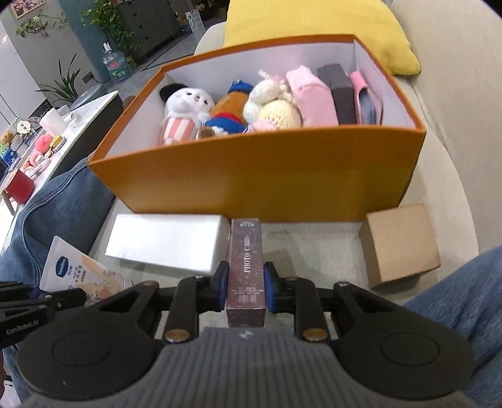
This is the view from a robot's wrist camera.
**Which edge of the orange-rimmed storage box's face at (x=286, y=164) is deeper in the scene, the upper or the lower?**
the lower edge

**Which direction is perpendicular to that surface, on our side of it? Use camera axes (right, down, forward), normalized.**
(-0.13, 0.83, -0.54)

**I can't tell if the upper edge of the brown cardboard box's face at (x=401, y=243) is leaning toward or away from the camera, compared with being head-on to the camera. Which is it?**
away

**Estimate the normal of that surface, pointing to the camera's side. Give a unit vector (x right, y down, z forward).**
(-0.24, -0.47, -0.85)

